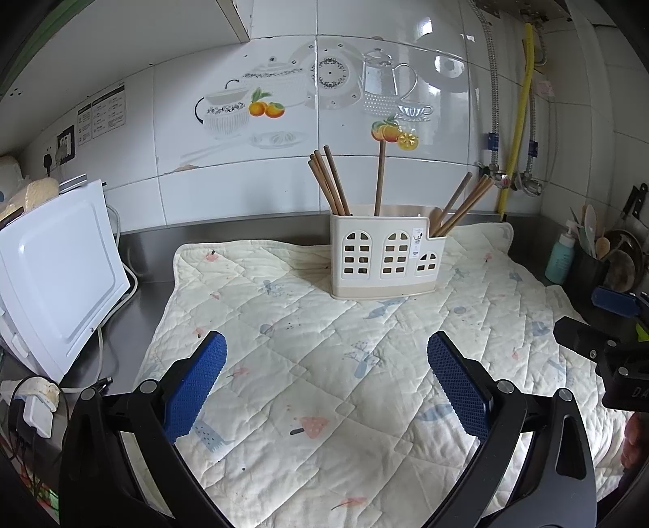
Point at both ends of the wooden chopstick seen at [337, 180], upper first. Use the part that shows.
[325, 145] and [348, 215]
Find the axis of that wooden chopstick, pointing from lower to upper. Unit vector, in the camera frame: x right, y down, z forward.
[-0.32, -0.84, -0.43]
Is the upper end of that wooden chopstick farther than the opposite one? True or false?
false
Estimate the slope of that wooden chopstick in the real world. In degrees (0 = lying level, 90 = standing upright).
72 deg
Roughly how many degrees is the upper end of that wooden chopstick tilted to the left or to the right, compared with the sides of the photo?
left by 18 deg
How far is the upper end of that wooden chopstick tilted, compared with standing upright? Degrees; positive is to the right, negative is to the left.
-18
